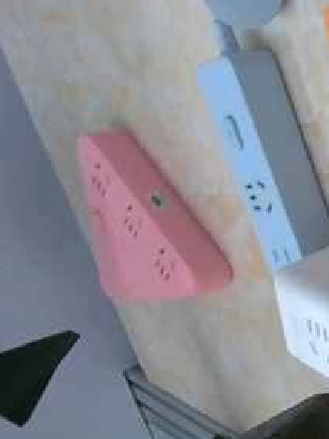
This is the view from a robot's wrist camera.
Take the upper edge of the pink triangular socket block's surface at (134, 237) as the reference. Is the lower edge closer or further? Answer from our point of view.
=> Further
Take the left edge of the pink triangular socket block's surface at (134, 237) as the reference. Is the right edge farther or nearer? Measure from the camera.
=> Nearer
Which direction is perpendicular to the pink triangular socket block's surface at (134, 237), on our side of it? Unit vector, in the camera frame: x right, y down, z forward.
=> x=-0.85, y=0.27, z=-0.45
